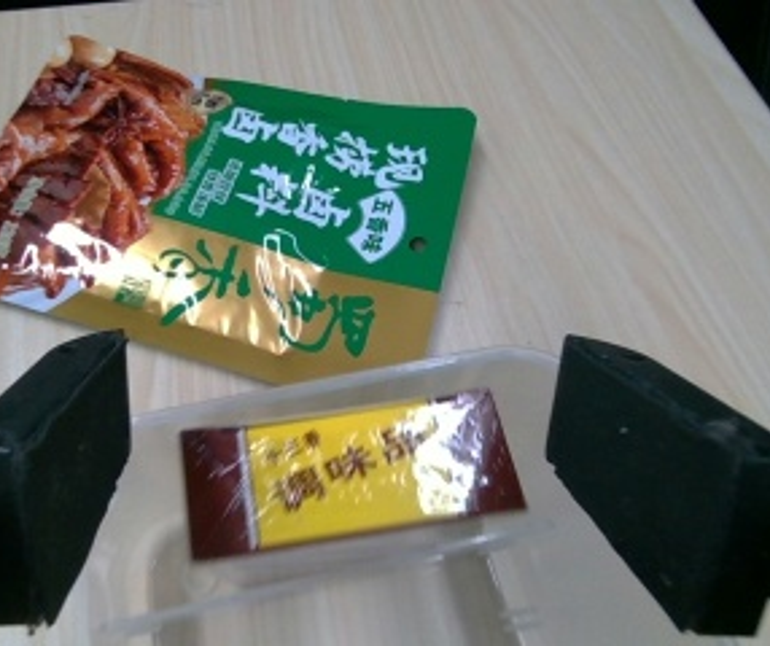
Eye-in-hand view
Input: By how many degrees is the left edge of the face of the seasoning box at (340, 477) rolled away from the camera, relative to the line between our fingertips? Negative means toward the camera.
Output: 1
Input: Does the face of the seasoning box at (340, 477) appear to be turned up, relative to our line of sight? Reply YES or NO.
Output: YES
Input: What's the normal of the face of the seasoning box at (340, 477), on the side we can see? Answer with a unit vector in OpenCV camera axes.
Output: (0.13, -0.54, -0.83)
